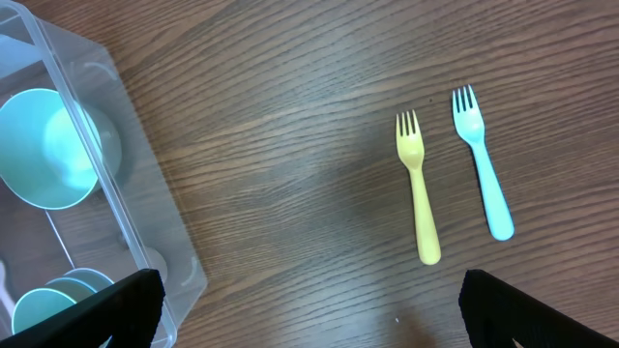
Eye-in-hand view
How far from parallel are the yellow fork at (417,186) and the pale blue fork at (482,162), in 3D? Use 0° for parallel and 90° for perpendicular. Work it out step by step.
Ends: upper (404,112); lower (431,264)
Axis, lower to upper (right, down, forward): [-0.21, -0.97, -0.11]
Other ends: upper (458,88); lower (506,240)
Other axis, lower to upper: [-0.35, -0.93, -0.10]
Result: 8 degrees
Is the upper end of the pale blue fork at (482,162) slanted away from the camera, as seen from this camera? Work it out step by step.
Ends: upper (458,88); lower (506,240)
Axis, lower to upper (right, down, forward): [-0.35, -0.93, -0.10]
Result: nope
